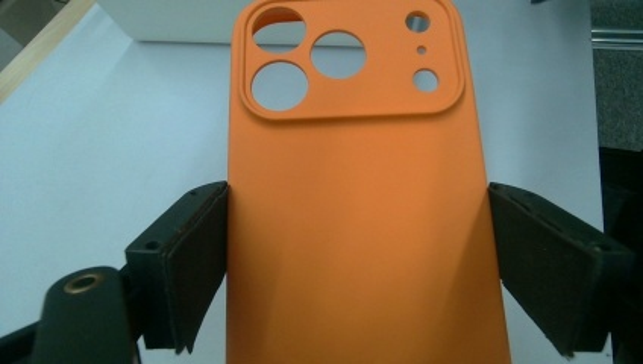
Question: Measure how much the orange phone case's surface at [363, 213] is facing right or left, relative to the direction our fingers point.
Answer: Left by 1°

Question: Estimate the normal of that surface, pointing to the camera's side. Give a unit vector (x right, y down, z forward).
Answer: [-0.01, -0.19, -0.98]

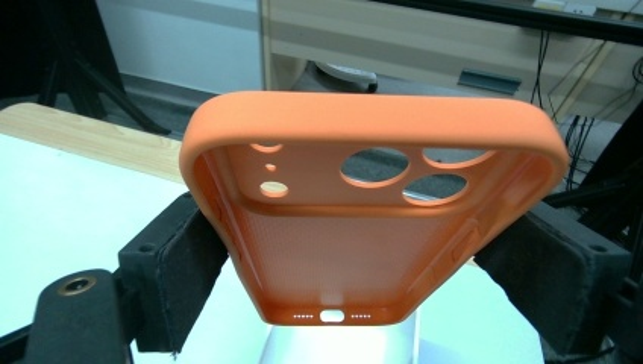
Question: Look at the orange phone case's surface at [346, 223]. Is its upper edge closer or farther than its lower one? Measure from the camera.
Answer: Closer

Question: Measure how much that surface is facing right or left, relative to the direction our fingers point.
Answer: Left by 1°

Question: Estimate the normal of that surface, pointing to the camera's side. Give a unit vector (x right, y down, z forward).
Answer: [-0.01, 0.80, -0.60]

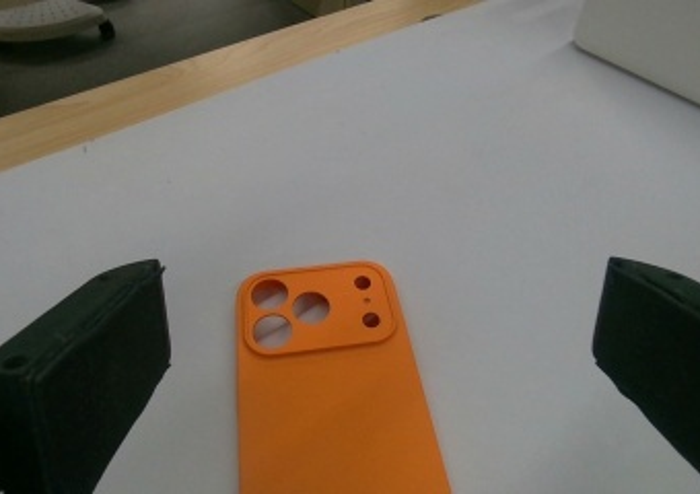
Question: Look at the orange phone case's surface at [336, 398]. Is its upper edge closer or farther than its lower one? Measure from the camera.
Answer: Farther

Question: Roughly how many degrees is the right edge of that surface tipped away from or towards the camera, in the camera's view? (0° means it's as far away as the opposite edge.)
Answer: Away by 2°

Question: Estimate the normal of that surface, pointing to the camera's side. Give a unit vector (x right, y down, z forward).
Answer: [0.05, -0.61, -0.79]

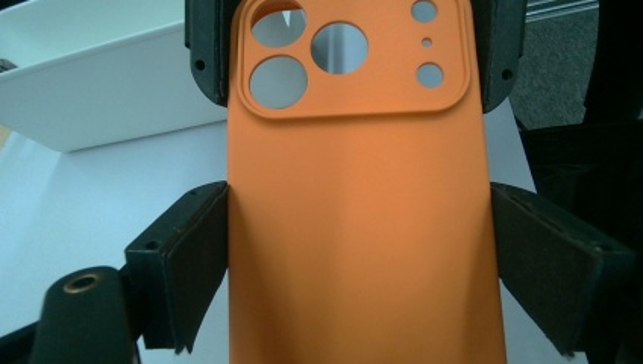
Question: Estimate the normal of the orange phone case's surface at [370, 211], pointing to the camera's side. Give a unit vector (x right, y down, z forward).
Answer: [-0.08, -0.09, -0.99]

